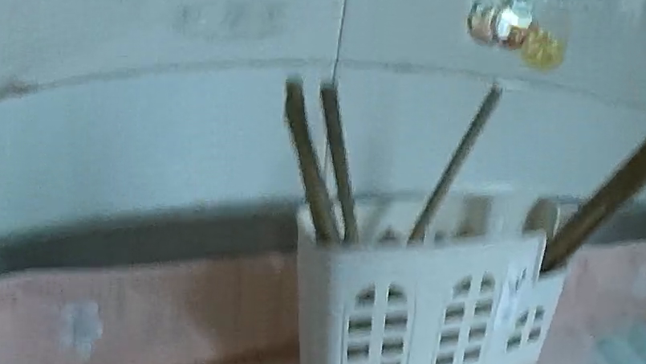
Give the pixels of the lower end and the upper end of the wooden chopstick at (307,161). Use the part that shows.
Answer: (329,242) and (288,79)
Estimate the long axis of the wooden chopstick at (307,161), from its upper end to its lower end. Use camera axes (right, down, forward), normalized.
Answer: [0.20, 0.74, 0.64]
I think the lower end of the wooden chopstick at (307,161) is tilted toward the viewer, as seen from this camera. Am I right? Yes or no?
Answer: no
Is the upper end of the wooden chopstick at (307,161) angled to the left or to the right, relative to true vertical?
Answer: left
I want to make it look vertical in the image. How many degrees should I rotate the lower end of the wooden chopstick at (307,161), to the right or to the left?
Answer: turn it left by 14 degrees
